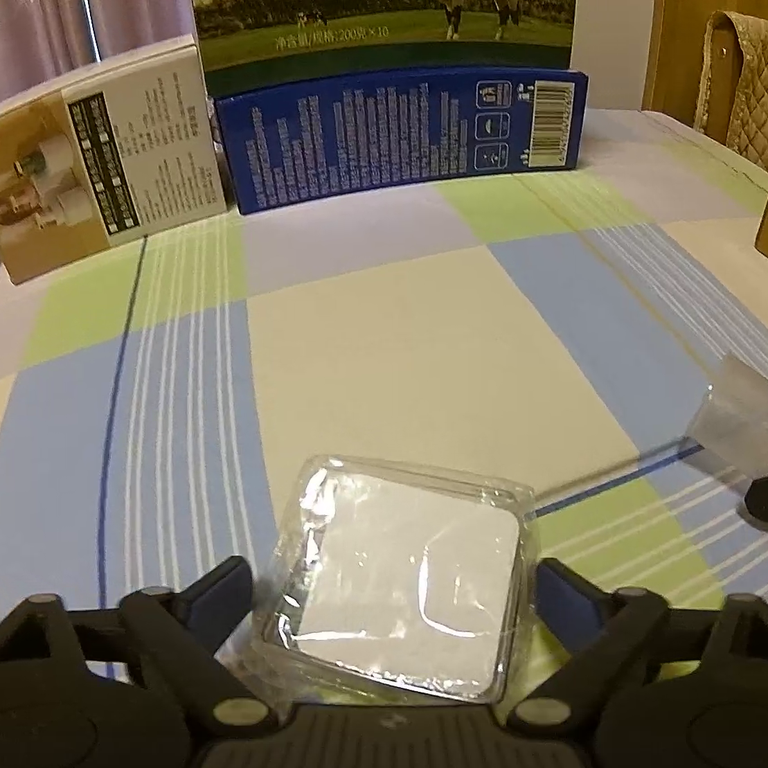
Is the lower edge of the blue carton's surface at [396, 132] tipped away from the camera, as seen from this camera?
yes
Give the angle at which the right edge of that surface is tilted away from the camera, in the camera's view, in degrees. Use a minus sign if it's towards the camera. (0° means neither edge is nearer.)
18
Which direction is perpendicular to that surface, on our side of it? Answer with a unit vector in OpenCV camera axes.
[0.28, 0.66, -0.70]
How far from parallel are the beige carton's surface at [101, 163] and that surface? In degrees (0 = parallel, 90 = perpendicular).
4°
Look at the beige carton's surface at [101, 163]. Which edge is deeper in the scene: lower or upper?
lower
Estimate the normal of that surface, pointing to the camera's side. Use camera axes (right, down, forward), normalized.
[0.35, 0.65, -0.67]
